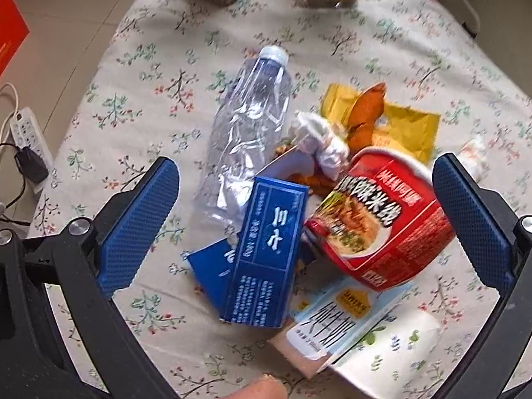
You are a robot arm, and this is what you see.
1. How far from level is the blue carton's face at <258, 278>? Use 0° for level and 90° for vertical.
11 degrees
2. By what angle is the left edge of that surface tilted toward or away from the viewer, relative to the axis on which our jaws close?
Toward by 3 degrees
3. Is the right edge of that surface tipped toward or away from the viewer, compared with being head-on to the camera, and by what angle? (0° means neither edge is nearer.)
Toward by 4 degrees
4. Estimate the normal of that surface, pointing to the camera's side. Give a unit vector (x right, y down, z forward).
[-0.05, -0.06, -1.00]
